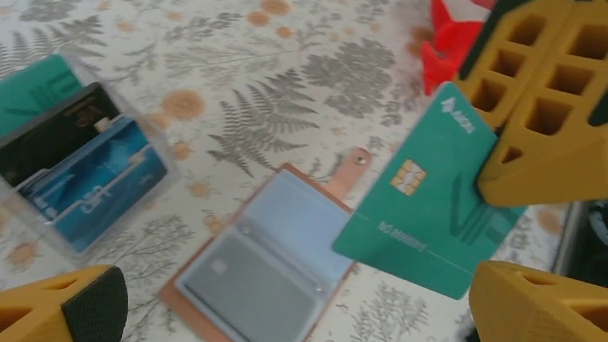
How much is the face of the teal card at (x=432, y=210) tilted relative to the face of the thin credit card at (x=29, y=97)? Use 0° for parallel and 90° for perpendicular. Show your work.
Normal (right, down, forward): (0.49, 0.43, -0.76)
Other normal: (0.76, 0.00, -0.65)
Result: 30 degrees.

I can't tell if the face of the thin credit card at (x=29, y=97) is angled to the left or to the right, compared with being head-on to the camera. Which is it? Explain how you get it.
Normal (right, down, forward): (0.76, 0.00, -0.65)
Result: Right.

